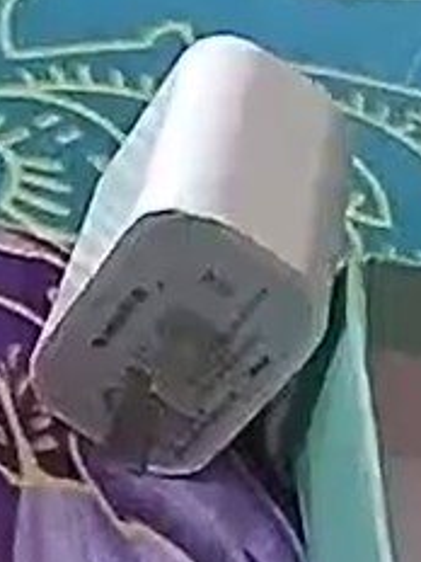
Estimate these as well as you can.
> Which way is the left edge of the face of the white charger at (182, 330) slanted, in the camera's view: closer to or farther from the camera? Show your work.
Normal (right, down, forward): [-0.17, 0.55, -0.81]
Result: Farther from the camera.
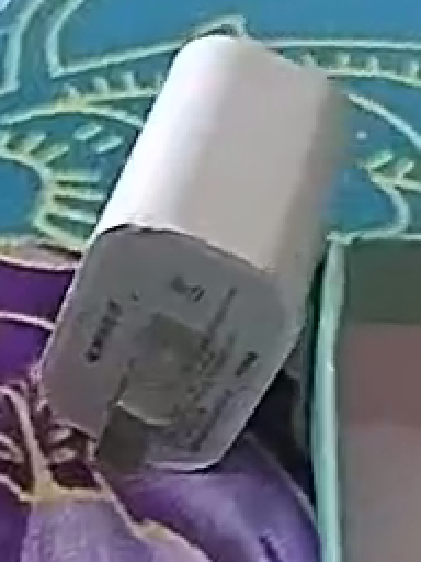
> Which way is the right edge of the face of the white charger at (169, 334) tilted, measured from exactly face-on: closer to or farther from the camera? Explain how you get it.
Normal (right, down, forward): [-0.25, 0.60, -0.76]
Result: Closer to the camera.
